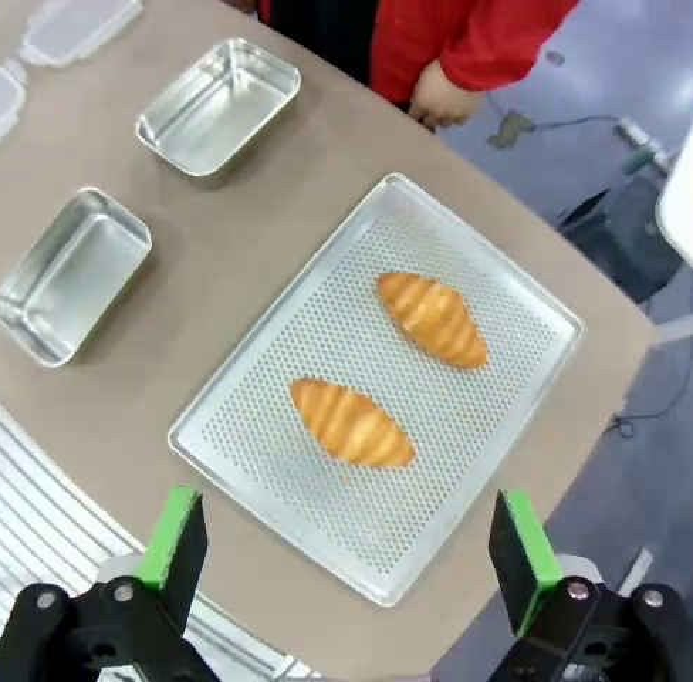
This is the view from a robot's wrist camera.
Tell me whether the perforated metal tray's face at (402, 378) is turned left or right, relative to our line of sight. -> Right.
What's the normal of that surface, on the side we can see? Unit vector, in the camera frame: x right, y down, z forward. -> [0.09, -0.16, -0.98]
